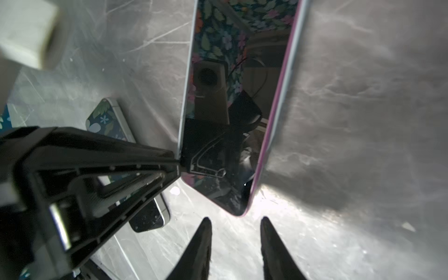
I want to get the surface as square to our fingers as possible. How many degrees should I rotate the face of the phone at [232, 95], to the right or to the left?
Turn it 18° right.
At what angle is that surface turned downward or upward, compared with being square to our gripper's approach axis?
17° up.
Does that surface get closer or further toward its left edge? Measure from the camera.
Further.
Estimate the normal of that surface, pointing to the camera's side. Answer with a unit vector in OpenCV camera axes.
x=-0.35, y=0.18, z=-0.92
